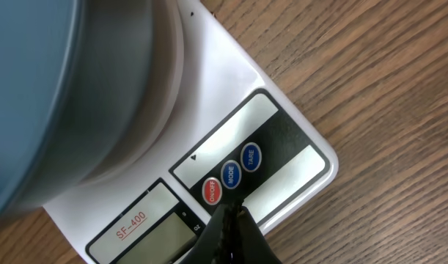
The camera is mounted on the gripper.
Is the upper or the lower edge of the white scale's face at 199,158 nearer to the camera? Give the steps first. Normal (right, down, forward): (-0.15, 0.10, -0.98)
Result: the upper edge
